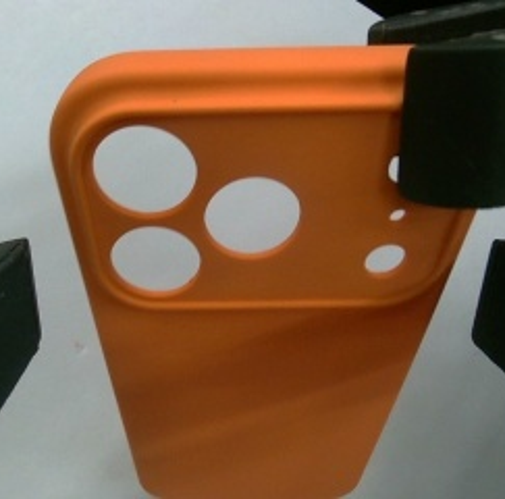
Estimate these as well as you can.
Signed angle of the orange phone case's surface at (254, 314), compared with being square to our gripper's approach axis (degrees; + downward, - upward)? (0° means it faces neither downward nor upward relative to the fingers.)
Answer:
20
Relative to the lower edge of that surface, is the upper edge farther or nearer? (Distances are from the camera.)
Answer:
nearer
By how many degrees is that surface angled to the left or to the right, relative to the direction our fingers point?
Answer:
0 degrees
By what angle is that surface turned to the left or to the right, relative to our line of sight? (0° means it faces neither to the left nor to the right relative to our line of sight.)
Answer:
6 degrees right
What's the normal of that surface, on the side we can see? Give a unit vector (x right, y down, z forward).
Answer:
(0.07, 0.62, -0.78)
